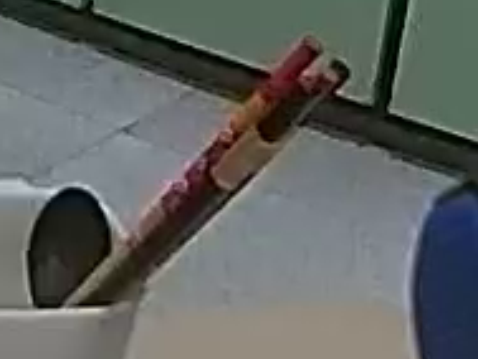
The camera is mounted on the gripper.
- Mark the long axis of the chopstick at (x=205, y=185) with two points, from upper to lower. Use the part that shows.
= (x=327, y=52) and (x=80, y=315)
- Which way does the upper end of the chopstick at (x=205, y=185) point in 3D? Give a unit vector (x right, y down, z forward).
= (0.59, -0.62, -0.52)
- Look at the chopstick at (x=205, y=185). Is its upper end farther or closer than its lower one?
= closer
